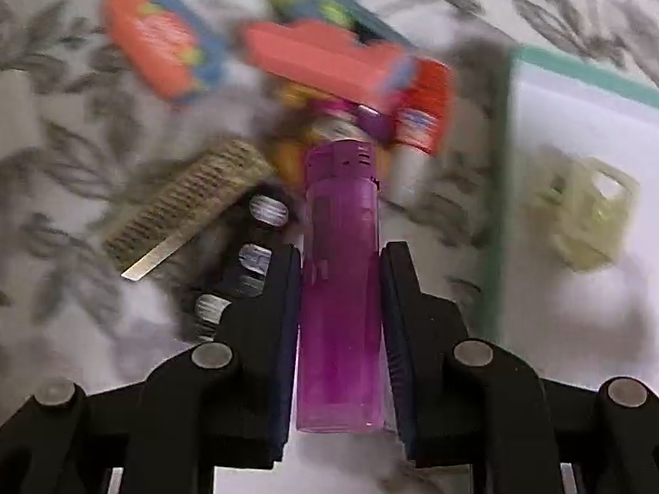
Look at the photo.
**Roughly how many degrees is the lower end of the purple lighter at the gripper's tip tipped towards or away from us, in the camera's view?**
towards us by 8°

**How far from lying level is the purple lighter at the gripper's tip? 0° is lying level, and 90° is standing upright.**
1°

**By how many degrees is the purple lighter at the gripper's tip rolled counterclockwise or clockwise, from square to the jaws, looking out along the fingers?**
0°

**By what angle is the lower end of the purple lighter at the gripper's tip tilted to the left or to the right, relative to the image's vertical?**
to the right by 1°

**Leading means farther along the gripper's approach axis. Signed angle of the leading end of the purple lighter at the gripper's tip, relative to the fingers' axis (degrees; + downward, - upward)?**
-50

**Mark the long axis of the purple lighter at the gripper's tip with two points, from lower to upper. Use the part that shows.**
[343, 432] and [340, 140]

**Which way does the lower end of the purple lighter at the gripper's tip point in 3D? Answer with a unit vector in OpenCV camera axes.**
(0.00, 0.98, -0.20)

